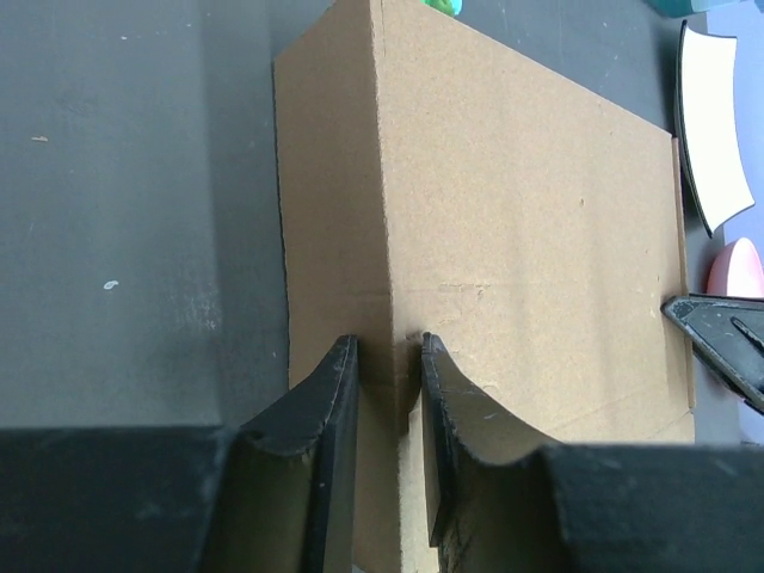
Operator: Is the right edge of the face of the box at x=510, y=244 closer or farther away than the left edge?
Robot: Farther away
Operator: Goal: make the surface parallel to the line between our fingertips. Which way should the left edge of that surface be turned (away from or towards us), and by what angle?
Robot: Turn it away from us by 42 degrees
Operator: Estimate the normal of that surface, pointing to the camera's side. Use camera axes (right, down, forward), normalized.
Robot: [0.65, -0.05, -0.76]
